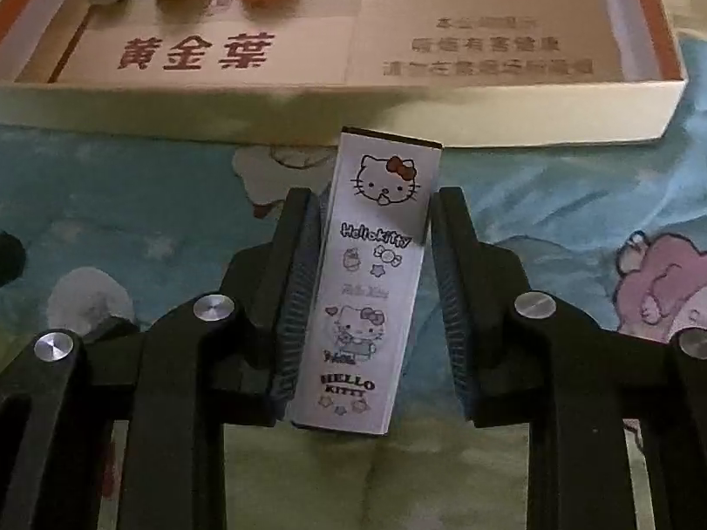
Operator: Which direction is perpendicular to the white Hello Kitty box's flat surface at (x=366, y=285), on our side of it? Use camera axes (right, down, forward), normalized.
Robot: [0.01, 0.00, -1.00]
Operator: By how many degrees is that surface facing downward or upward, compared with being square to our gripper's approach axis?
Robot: 36 deg up
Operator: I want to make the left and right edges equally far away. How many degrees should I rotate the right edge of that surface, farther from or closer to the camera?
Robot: turn it 2 deg closer to the camera
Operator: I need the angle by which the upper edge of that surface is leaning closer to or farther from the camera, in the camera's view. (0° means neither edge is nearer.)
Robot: 2 deg closer
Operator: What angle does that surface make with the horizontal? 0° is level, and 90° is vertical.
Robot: 23 deg
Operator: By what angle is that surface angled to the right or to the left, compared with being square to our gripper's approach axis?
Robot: 4 deg right
